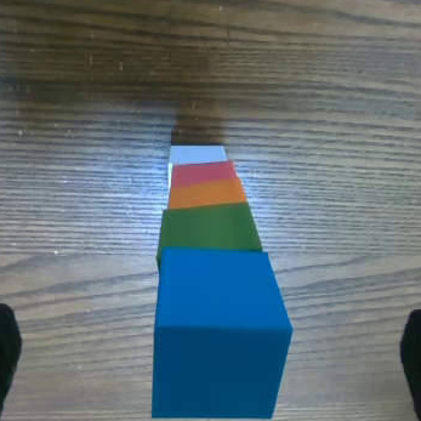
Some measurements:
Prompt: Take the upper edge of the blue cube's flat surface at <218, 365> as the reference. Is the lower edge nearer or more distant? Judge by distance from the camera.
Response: More distant

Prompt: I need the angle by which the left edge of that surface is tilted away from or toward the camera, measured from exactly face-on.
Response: Toward by 2°

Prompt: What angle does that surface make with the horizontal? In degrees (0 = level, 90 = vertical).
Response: 5°

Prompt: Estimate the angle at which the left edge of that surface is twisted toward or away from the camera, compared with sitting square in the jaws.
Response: Toward by 1°

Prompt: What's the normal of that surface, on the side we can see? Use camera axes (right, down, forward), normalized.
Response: [0.01, 0.36, -0.93]

